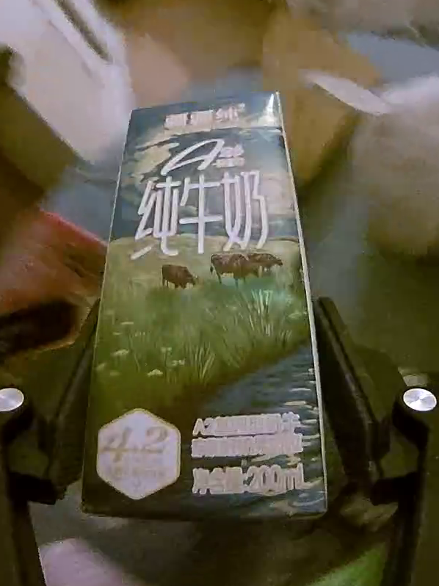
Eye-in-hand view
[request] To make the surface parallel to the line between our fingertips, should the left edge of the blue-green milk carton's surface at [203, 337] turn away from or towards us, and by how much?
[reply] turn it towards us by 8°
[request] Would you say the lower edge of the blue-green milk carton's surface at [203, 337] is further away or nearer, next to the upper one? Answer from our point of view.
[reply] nearer
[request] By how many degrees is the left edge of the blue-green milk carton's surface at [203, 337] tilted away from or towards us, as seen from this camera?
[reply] away by 9°
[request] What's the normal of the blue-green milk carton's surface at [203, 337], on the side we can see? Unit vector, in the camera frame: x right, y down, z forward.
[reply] [-0.11, -0.49, -0.87]
